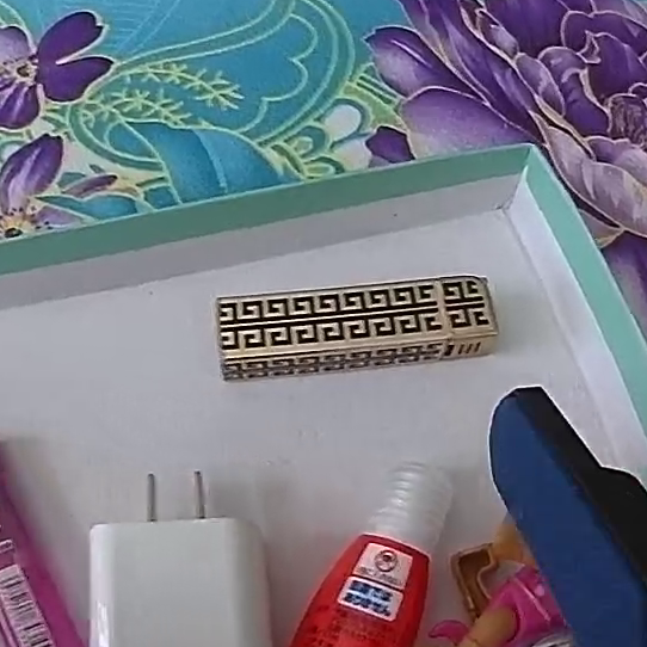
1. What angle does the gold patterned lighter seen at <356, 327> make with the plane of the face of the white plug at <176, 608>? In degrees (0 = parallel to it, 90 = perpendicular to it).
2 degrees
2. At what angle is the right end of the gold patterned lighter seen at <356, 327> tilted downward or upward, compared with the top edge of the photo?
upward by 8 degrees
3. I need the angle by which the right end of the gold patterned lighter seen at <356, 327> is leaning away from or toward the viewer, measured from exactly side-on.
away from the viewer by 9 degrees
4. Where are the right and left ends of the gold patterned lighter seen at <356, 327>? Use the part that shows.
<494, 307> and <218, 345>
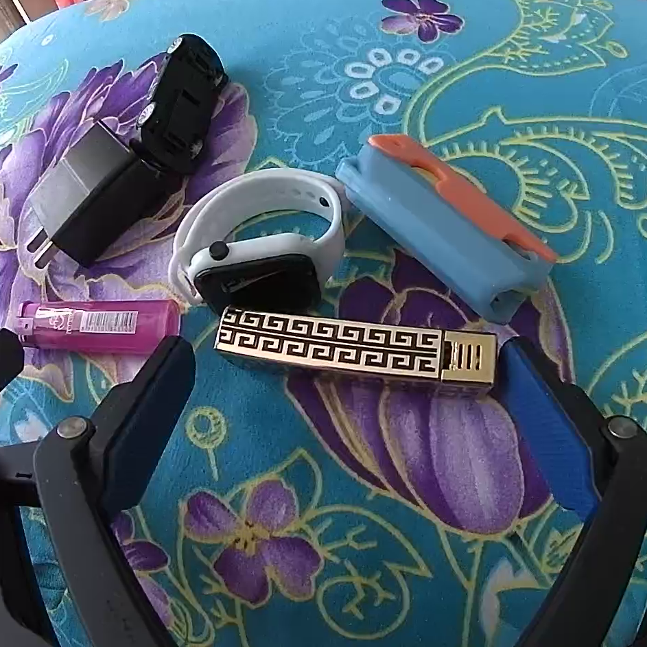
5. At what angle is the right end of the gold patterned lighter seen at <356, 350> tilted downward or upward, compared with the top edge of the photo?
downward by 8 degrees
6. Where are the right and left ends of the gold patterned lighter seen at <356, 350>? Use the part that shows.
<495, 364> and <218, 327>
